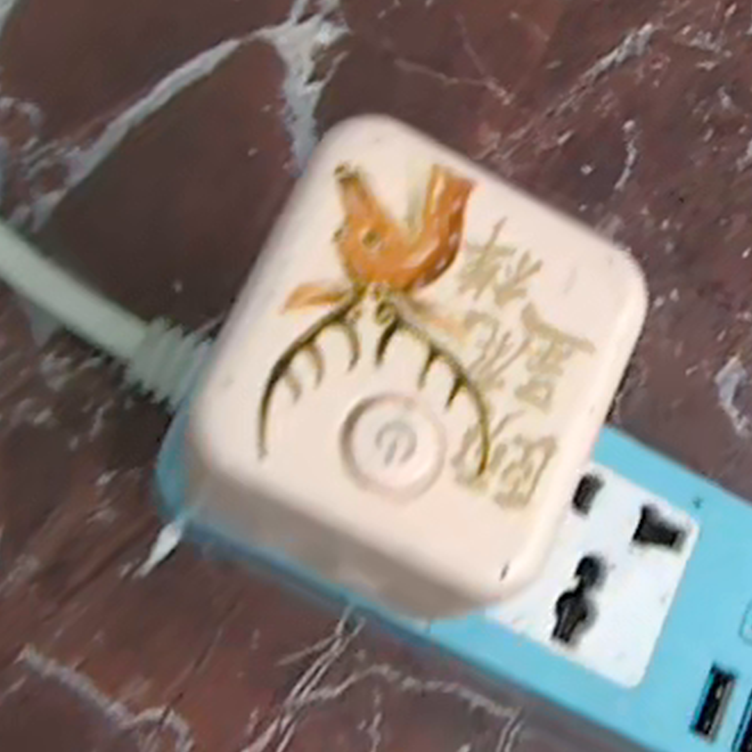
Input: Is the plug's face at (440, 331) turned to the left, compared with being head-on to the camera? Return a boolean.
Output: false
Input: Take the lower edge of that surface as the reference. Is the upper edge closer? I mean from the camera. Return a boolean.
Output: false
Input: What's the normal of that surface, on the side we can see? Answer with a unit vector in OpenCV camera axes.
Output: (0.16, -0.19, -0.97)
